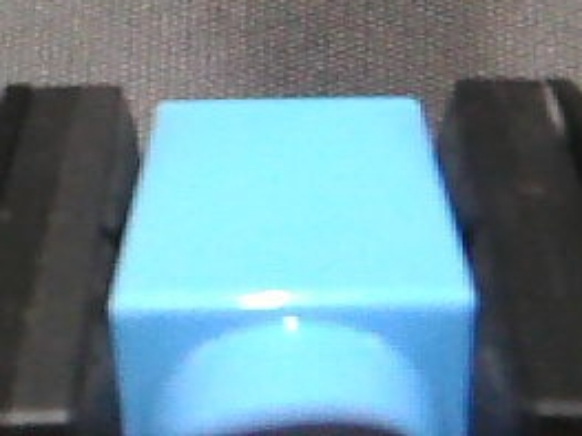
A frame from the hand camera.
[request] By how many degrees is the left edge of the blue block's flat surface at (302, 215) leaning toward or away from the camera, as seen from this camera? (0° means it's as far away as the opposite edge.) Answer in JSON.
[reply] {"direction": "away", "degrees": 1}
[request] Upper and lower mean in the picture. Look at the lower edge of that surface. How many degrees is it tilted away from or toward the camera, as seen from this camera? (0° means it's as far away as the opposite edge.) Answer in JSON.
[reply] {"direction": "toward", "degrees": 54}
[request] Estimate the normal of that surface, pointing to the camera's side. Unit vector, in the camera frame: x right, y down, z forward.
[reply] (-0.02, -0.81, -0.59)
